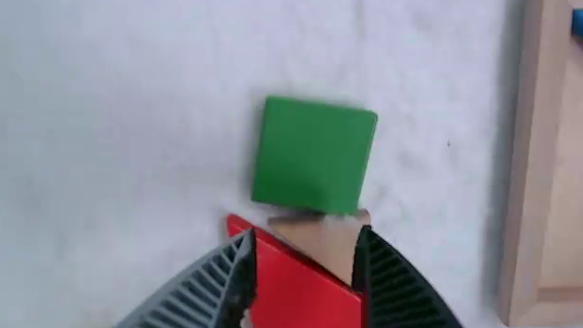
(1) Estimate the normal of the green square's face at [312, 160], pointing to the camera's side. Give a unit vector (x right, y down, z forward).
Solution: [0.01, 0.26, -0.97]
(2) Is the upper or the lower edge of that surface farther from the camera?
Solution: lower
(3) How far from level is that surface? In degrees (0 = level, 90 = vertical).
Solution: 1 degree
